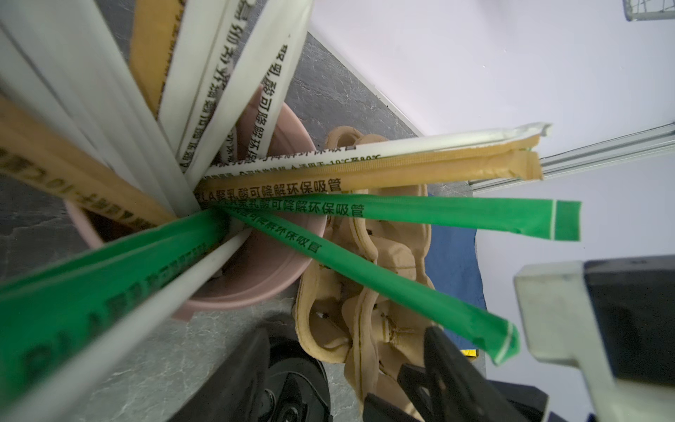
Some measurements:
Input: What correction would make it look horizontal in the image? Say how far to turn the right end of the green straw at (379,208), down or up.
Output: Turn it up by 3 deg
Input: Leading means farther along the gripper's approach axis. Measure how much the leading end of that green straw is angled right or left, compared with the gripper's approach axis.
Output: Left by 71 deg
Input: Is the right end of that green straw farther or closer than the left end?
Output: Closer
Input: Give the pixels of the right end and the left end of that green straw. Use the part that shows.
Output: (580,217) and (221,201)
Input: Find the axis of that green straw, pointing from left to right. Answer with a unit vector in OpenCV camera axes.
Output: (0.94, 0.05, -0.34)
